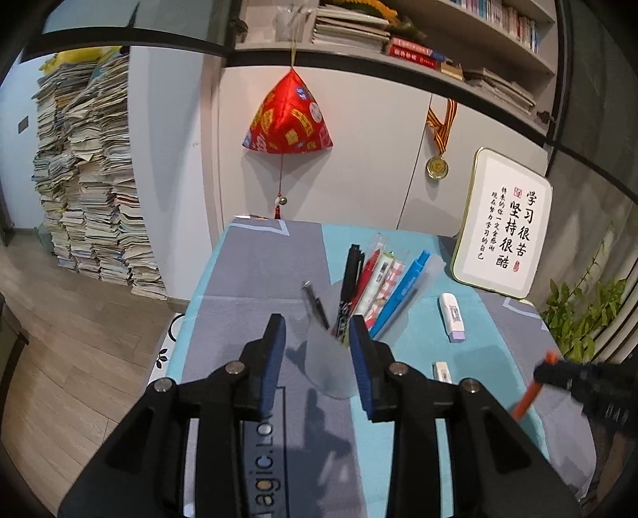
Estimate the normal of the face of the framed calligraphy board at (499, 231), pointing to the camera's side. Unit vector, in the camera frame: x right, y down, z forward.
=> (-0.19, 0.18, -0.96)
